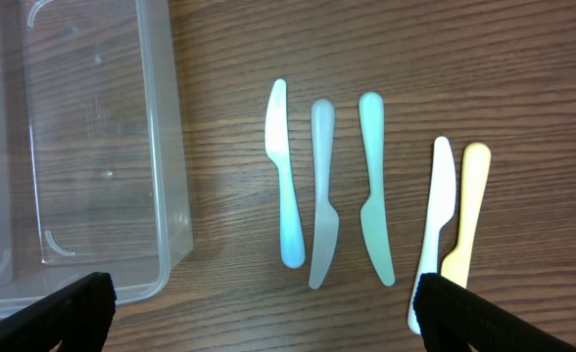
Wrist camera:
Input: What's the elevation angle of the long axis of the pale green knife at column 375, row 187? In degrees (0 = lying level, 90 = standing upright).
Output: 1 deg
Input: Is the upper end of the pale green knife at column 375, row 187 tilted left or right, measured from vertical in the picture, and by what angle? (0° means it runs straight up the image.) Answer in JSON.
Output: {"direction": "left", "degrees": 2}
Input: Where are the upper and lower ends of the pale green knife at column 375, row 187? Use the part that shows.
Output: column 371, row 92 and column 378, row 285
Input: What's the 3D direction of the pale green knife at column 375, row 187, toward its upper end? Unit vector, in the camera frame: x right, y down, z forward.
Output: [-0.02, -1.00, 0.03]
